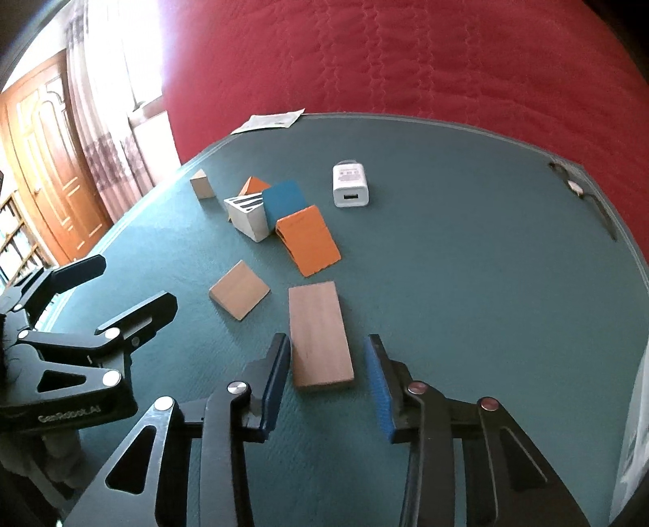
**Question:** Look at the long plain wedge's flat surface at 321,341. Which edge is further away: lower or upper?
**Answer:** The upper edge

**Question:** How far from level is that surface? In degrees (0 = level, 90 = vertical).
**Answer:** 3 deg

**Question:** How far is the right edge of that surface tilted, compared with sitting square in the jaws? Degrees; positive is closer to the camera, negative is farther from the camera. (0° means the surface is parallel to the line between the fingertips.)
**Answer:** 9

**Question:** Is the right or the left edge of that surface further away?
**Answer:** The left edge

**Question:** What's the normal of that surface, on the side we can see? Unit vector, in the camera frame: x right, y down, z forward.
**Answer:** (-0.16, -0.65, -0.74)

